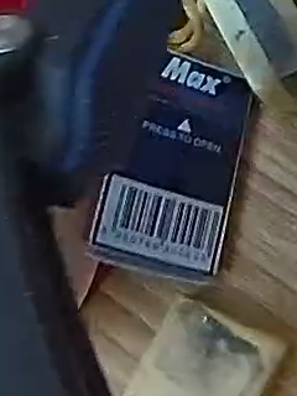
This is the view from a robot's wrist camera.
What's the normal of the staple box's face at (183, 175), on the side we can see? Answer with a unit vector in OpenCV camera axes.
(0.30, 0.02, -0.95)

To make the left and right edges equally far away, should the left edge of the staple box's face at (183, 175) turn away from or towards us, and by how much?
turn it 20° away from us

